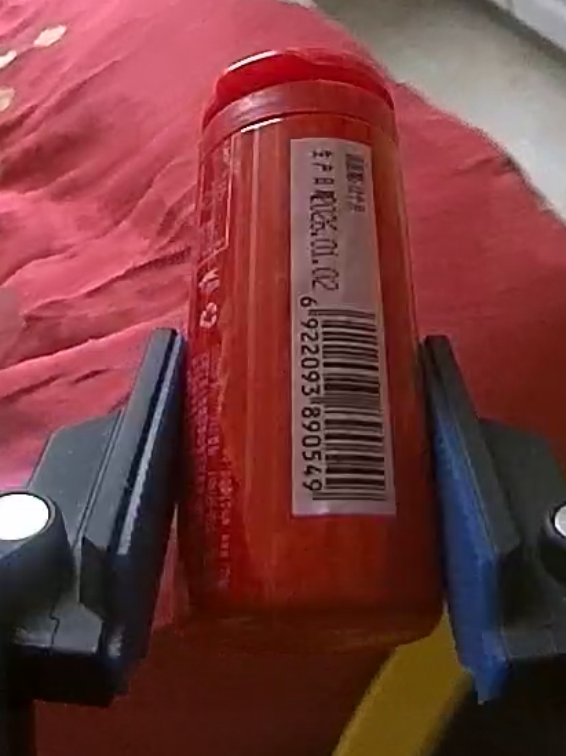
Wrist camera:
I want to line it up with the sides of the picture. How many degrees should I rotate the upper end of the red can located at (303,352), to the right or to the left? turn it 2 deg to the right
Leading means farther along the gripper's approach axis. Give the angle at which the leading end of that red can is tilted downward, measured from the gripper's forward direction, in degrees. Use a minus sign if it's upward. -37
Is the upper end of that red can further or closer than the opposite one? further
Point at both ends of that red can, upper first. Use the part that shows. (294,51) and (313,650)
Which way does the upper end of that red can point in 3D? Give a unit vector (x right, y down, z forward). (-0.02, -0.92, 0.38)
